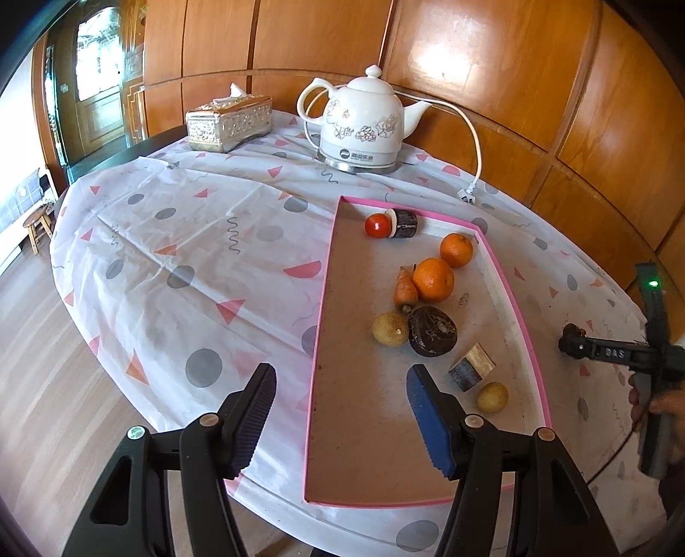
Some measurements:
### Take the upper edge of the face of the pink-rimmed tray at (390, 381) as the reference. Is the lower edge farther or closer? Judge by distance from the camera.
closer

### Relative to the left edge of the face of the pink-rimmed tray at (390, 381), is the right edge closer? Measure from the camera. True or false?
false

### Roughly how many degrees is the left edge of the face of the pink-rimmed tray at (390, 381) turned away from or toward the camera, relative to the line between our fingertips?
toward by 7°

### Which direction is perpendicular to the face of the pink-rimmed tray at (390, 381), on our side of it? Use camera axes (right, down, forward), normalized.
x=0.14, y=-0.68, z=-0.72

